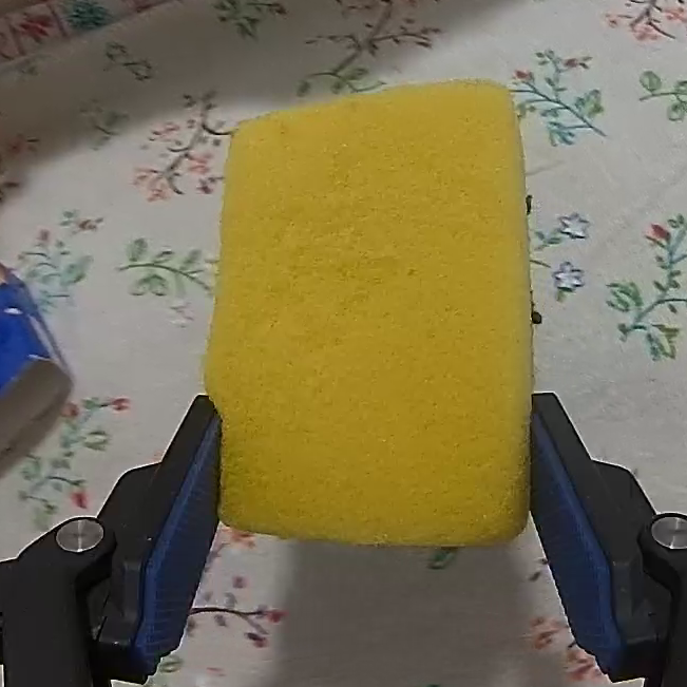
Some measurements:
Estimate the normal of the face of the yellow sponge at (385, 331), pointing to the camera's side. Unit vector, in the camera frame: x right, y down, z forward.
x=-0.27, y=-0.15, z=-0.95
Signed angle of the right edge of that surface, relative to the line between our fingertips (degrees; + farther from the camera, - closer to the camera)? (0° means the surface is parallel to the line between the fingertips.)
-13
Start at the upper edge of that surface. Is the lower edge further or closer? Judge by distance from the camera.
closer
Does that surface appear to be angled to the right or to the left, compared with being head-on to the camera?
left
